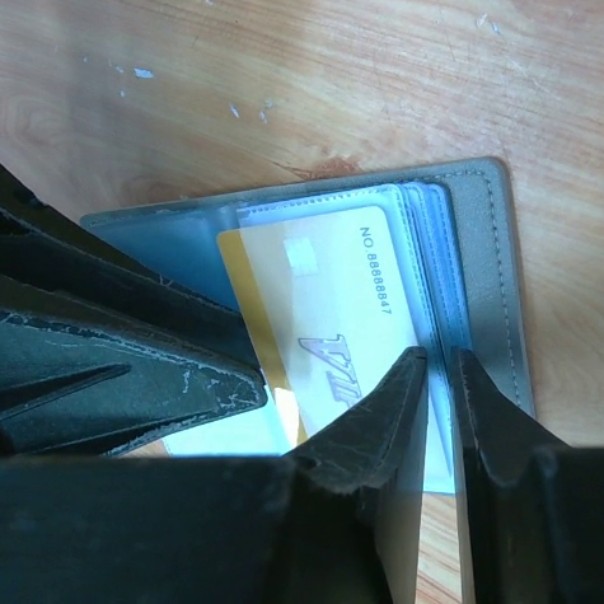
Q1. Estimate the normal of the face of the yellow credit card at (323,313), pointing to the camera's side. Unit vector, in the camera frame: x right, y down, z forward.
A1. x=-0.52, y=0.39, z=-0.76

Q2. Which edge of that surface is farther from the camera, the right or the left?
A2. the left edge

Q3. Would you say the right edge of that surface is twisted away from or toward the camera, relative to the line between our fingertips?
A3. toward the camera

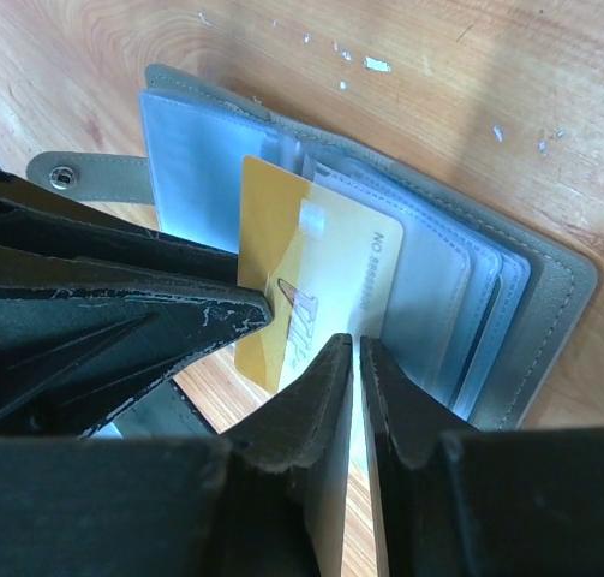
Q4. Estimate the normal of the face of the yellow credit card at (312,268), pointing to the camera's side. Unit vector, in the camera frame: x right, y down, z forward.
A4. x=-0.63, y=0.37, z=-0.68

